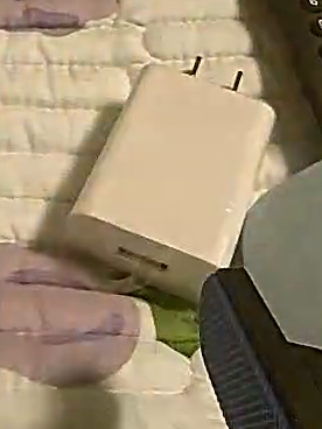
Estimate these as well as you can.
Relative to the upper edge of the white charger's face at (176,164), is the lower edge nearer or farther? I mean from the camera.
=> Nearer
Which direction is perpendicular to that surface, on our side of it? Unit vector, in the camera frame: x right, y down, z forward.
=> [0.16, -0.51, -0.85]
